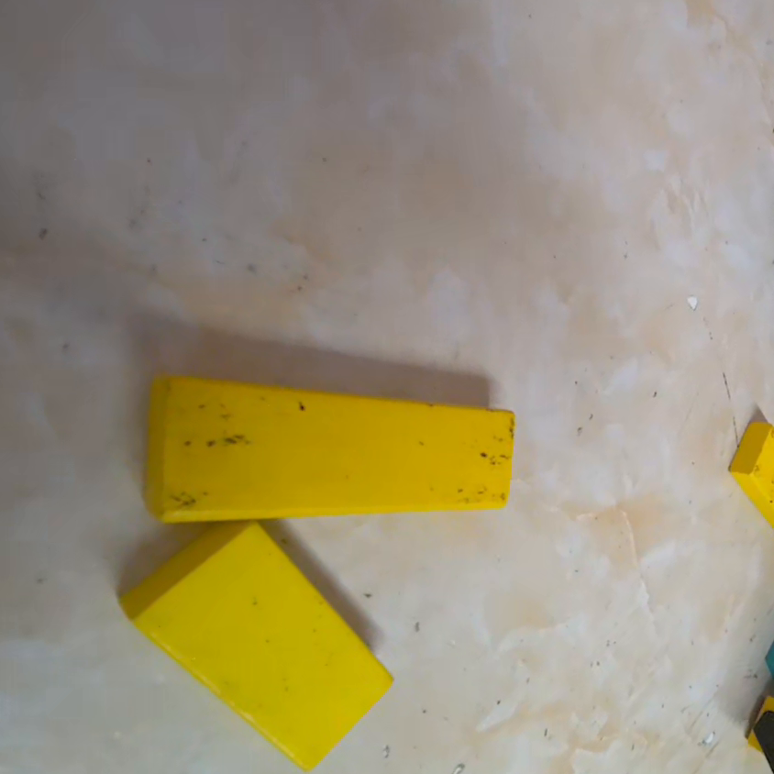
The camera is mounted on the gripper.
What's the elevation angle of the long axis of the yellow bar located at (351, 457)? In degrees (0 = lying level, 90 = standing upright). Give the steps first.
Ends: right (513, 464); left (148, 449)
Axis, left to right (right, down, forward): (0.89, 0.10, 0.44)
Up: (0.44, 0.06, -0.90)
Result: 0 deg

